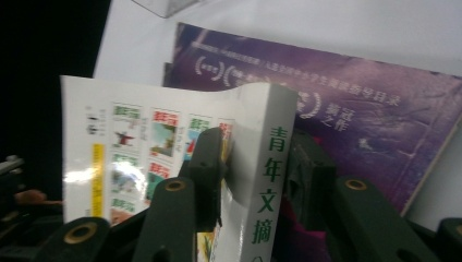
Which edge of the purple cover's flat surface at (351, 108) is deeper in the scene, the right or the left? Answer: The left edge
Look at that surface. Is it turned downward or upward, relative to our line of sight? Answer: Upward
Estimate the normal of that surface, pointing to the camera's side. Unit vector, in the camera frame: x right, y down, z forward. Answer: [-0.66, -0.17, -0.73]
